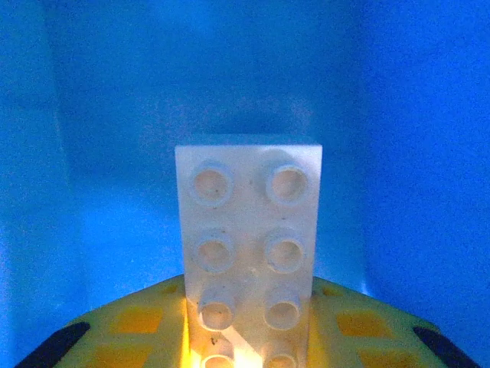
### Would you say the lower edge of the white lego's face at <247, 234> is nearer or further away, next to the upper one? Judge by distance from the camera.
Further away.

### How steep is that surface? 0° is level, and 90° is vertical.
4°.

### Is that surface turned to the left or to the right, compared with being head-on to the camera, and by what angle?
0°.

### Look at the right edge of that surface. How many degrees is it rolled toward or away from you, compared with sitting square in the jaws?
Away from me by 1°.

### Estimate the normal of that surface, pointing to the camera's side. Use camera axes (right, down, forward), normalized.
[-0.01, 0.22, -0.97]

